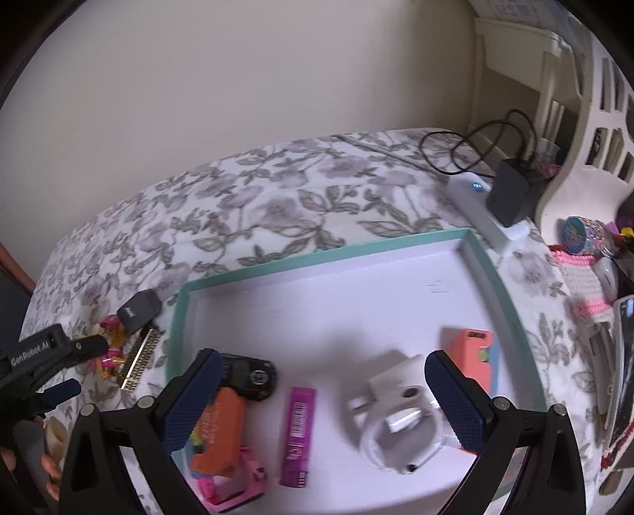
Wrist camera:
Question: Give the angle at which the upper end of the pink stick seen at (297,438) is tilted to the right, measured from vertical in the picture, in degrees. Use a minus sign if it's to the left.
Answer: 6

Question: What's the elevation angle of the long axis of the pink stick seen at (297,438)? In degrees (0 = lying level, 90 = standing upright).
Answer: 2 deg.

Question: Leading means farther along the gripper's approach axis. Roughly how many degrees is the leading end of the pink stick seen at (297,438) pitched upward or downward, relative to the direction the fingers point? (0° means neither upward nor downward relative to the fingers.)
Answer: 44 deg up.

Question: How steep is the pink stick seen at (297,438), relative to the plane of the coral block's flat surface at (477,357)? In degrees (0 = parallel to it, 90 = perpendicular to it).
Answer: 0 deg.

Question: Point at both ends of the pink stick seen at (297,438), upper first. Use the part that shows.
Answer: (302,387) and (293,487)

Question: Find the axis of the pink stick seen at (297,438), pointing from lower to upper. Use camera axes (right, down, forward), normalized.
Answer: [0.09, -0.81, 0.58]

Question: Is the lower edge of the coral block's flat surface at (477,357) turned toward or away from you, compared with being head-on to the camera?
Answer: Toward.

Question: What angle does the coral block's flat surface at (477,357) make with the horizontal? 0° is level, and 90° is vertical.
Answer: 2 deg.

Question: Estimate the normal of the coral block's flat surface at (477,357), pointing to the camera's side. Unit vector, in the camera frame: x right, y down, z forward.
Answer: [-0.12, -0.59, -0.80]

